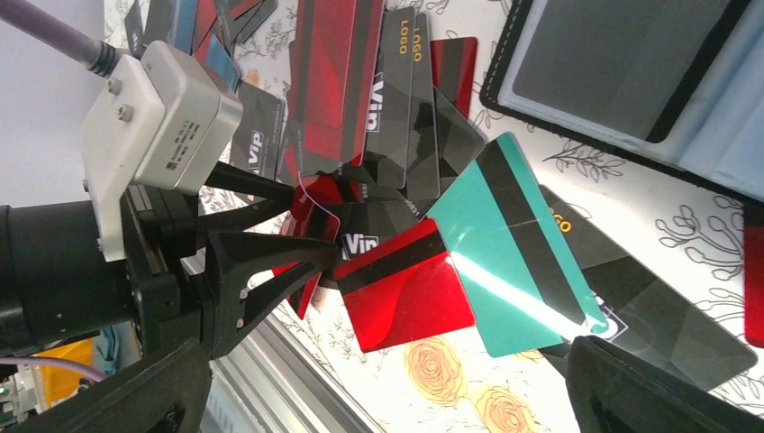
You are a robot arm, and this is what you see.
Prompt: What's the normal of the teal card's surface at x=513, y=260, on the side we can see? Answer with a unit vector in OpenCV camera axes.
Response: [-0.66, 0.10, -0.74]

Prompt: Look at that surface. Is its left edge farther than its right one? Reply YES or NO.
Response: YES

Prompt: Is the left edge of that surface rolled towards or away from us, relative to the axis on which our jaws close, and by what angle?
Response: Away by 39 degrees.

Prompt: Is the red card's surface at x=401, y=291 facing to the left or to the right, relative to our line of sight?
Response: Left.

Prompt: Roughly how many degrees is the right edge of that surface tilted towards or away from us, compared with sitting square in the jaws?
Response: Towards by 40 degrees.

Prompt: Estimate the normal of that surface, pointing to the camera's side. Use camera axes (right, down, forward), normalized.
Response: [-0.67, 0.11, -0.73]

